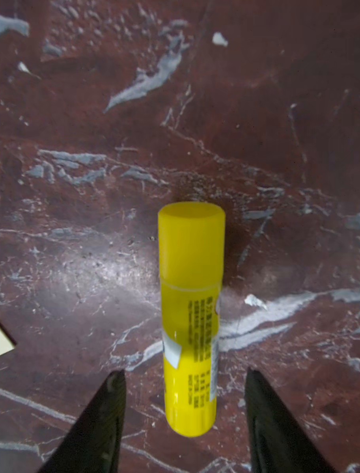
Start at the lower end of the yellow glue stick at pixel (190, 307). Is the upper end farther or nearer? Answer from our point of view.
nearer

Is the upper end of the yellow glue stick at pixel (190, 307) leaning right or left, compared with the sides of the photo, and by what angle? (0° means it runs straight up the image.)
0 degrees

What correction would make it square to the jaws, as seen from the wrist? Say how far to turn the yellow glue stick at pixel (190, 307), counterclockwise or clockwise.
turn it clockwise by 1 degree

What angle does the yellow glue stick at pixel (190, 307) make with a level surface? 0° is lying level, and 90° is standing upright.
1 degree

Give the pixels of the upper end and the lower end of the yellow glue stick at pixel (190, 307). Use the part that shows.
(189, 202) and (190, 436)

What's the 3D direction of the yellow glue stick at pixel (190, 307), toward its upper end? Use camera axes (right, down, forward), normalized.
(-0.02, -0.94, -0.33)

